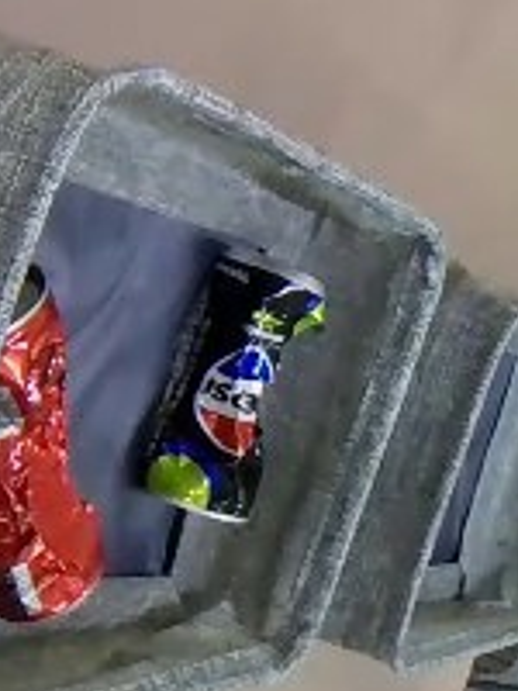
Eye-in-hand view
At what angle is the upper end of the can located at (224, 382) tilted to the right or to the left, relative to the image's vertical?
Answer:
to the right by 20°
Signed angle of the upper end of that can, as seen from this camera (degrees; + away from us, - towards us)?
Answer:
4
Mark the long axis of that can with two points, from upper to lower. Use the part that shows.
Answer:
(272, 259) and (179, 507)
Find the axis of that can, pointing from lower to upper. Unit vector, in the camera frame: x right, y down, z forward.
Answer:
[0.35, -0.93, 0.11]
